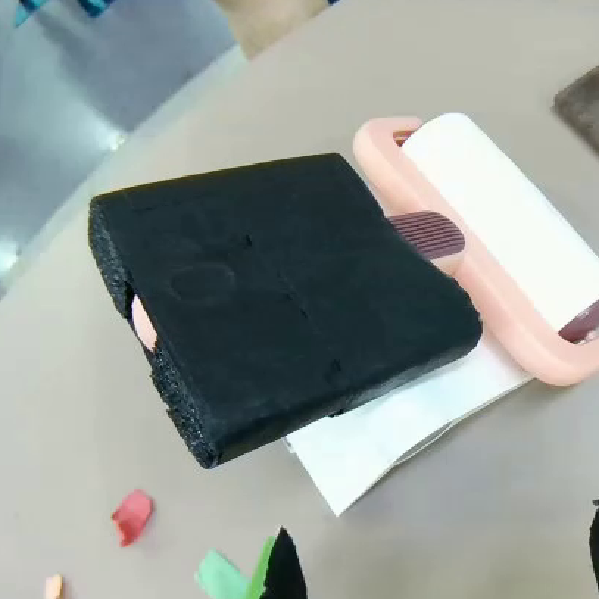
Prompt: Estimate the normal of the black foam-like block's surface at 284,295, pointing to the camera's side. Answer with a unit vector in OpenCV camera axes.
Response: [0.23, -0.58, -0.78]

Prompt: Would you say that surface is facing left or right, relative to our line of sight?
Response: right

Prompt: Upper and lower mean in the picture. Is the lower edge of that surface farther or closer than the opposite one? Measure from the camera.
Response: closer

